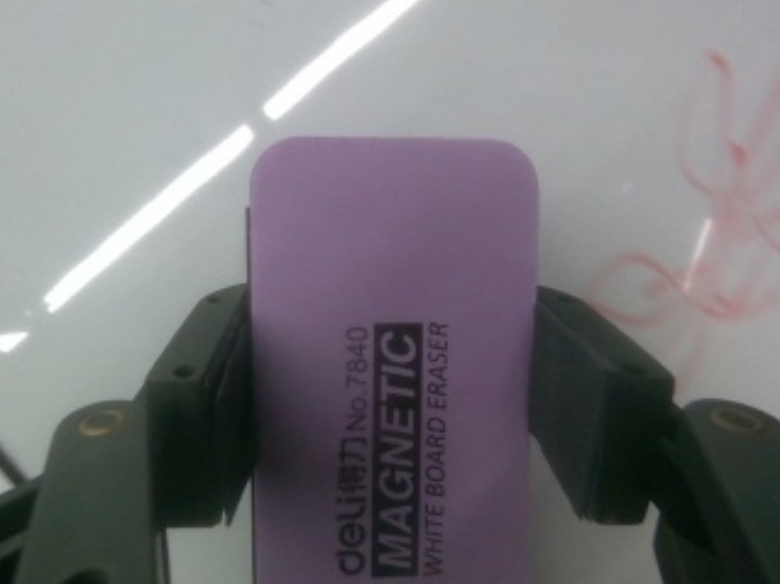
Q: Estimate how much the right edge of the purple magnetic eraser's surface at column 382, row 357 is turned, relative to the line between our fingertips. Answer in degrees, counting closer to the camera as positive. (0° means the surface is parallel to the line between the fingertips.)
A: -1
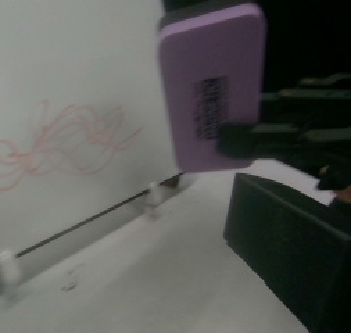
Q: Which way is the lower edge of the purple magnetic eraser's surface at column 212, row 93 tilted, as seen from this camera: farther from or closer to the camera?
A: Farther
